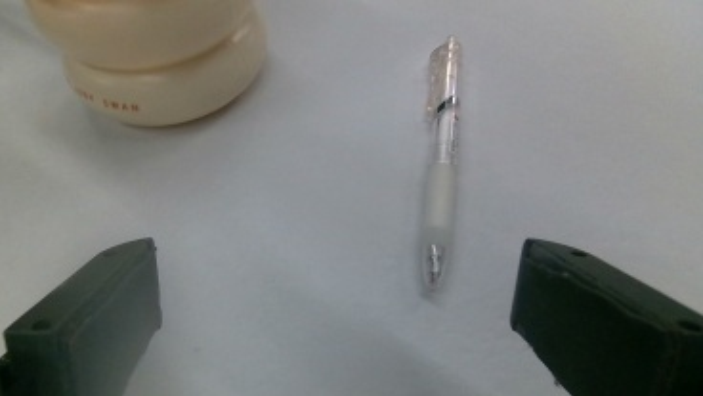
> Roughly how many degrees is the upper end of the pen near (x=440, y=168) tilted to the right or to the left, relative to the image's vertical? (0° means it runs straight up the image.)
2 degrees to the right
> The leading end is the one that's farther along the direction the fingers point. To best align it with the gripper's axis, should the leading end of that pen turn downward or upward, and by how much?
turn it 41 degrees downward
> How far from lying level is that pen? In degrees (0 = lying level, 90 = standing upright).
1 degree
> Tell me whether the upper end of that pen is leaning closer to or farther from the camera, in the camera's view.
farther from the camera
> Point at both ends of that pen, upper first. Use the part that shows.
(x=445, y=37) and (x=436, y=290)
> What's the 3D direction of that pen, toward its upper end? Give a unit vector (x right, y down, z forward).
(0.14, -0.79, 0.59)
